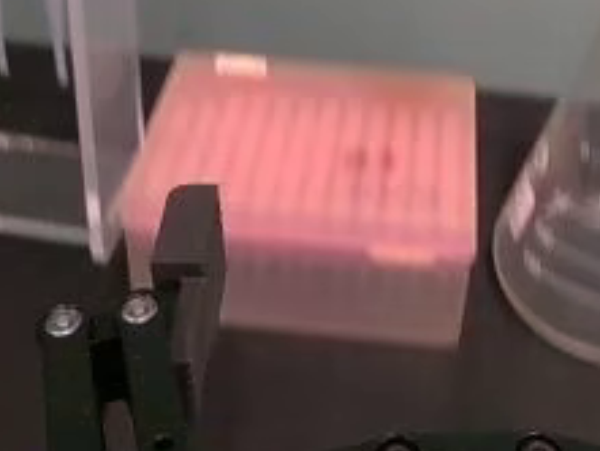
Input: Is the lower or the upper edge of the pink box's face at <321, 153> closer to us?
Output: the lower edge
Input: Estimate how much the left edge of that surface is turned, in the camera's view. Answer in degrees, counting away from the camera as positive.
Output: -1
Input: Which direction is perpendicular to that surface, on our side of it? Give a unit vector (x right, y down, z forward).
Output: x=0.00, y=-0.69, z=-0.72
